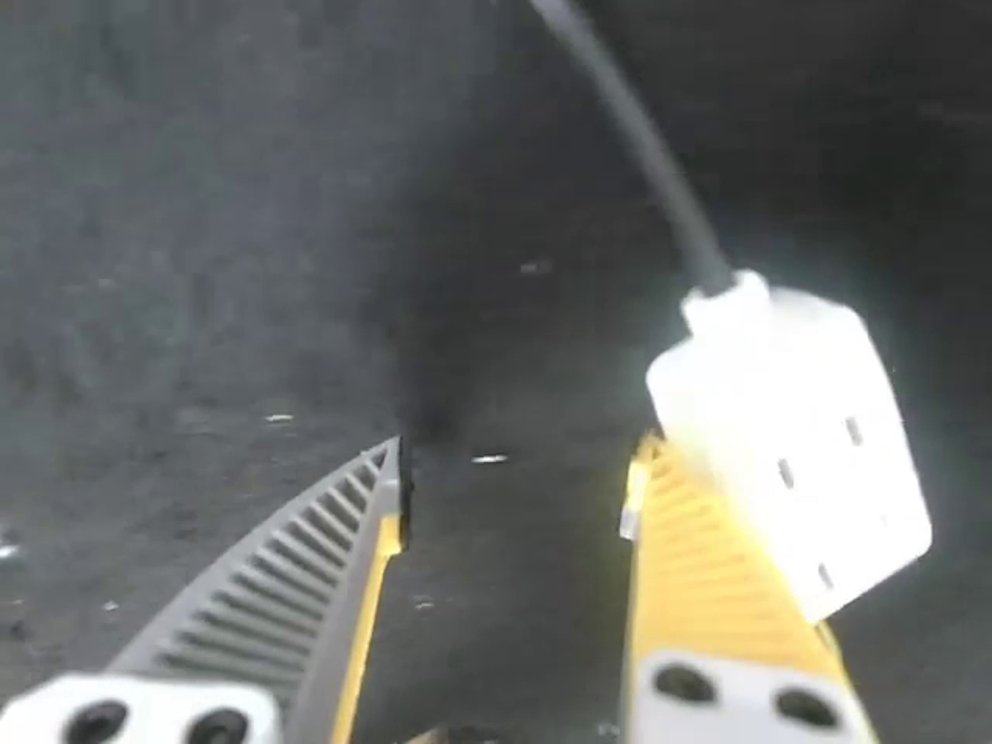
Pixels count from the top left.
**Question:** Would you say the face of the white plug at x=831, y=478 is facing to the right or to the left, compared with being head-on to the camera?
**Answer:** right

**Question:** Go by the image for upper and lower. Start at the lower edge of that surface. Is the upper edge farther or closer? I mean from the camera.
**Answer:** closer

